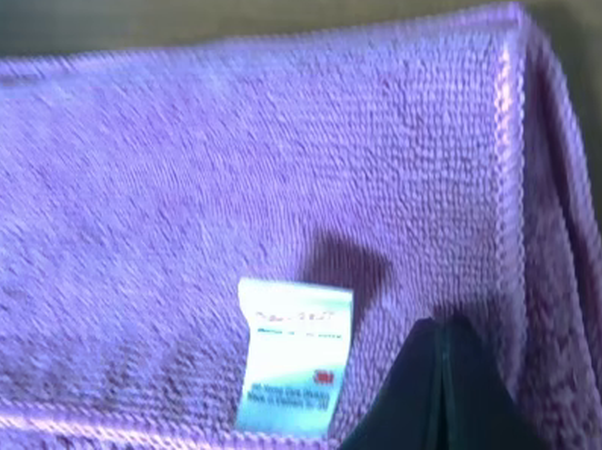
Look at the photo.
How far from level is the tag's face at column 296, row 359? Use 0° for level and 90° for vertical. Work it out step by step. Normal (right, down, forward): [-0.44, -0.15, -0.88]
Up: [-0.45, -0.11, -0.89]
Result: 2°
